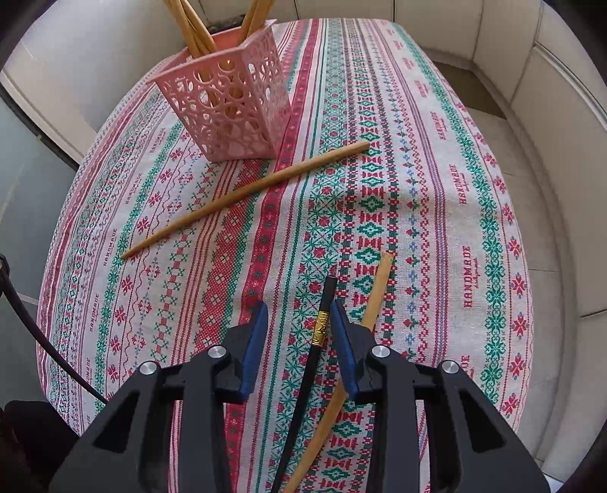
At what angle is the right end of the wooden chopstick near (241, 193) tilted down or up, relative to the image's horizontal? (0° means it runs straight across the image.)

Up by 25 degrees.

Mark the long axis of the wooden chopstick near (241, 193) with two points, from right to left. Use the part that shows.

(369, 144) and (121, 258)

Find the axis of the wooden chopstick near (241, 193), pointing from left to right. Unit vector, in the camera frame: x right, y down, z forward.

[0.93, -0.38, -0.01]

